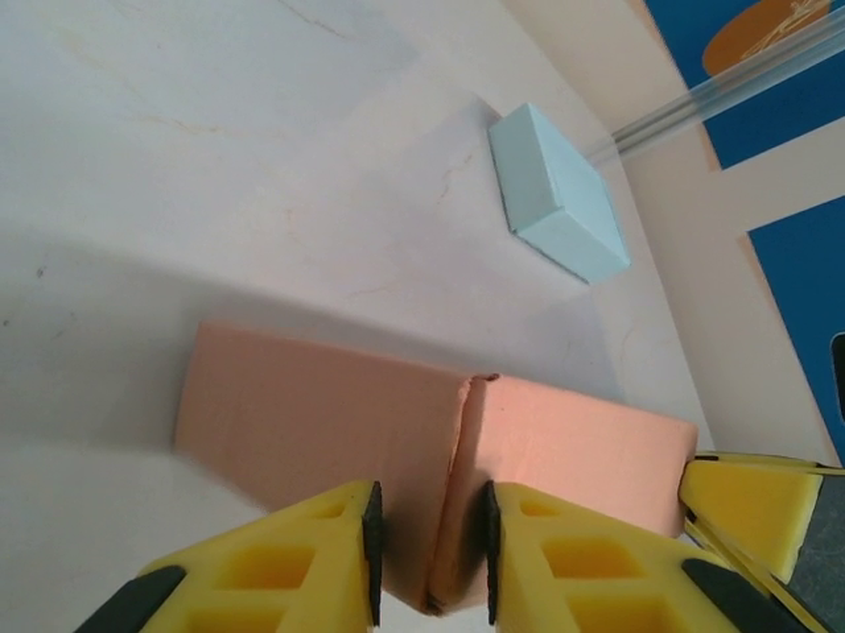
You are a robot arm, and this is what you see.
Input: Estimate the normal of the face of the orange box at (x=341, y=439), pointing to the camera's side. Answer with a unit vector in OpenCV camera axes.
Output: x=-0.66, y=-0.21, z=-0.72
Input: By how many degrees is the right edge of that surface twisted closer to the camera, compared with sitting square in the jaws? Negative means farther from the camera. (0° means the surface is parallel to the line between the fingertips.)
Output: 40
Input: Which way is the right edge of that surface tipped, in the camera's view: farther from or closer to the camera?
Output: closer to the camera
